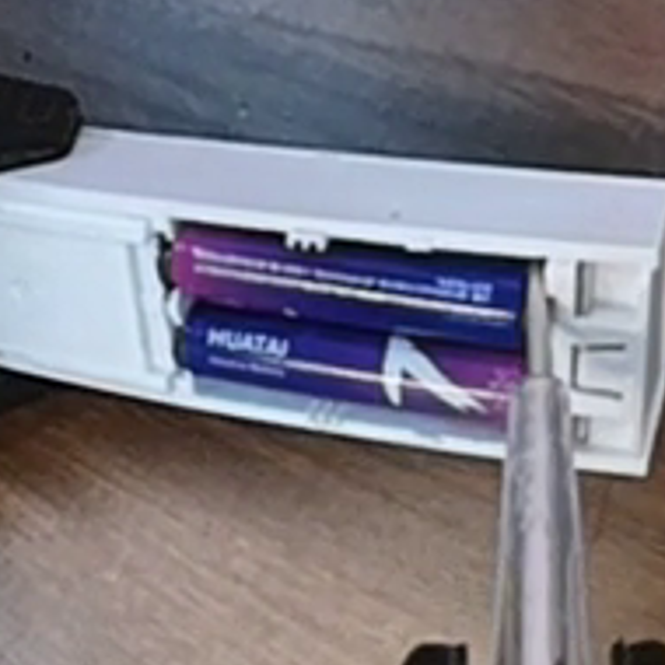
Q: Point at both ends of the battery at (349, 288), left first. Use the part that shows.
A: (170, 262) and (527, 310)
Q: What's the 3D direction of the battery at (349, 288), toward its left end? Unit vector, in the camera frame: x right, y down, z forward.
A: [-0.93, -0.13, 0.35]
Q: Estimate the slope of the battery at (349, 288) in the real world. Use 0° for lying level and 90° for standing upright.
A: 4°
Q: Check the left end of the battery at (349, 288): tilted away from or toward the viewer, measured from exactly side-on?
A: away
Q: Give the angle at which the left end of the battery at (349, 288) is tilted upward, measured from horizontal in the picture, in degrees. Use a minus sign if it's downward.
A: 8
